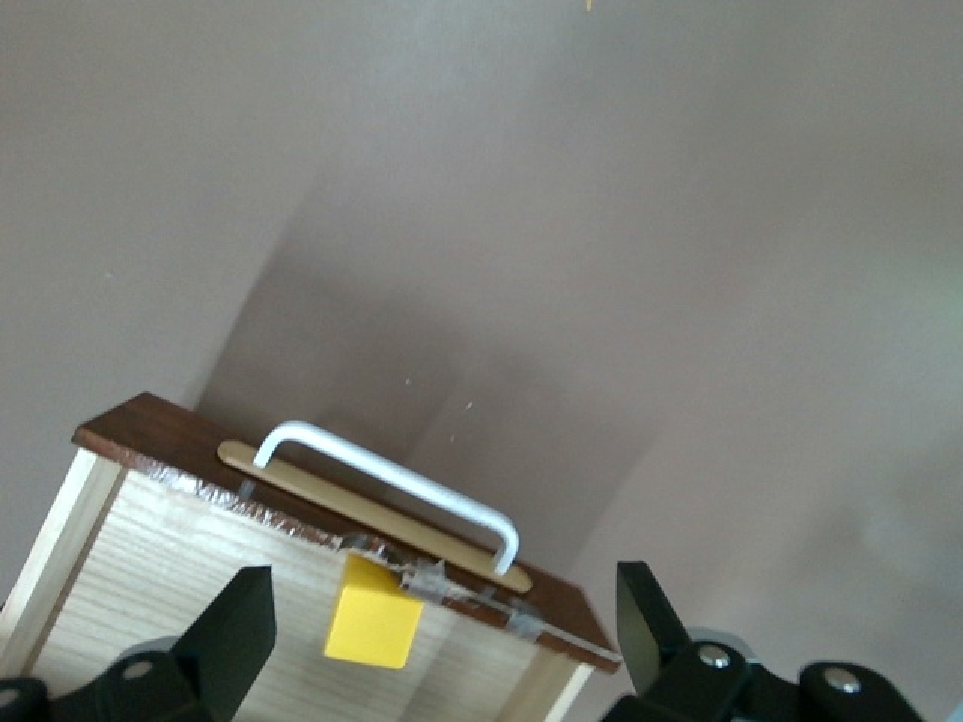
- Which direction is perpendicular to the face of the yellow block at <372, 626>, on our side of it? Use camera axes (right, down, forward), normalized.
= x=0.11, y=0.25, z=-0.96
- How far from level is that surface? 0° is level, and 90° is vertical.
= 0 deg
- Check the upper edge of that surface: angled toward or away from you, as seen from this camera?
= toward
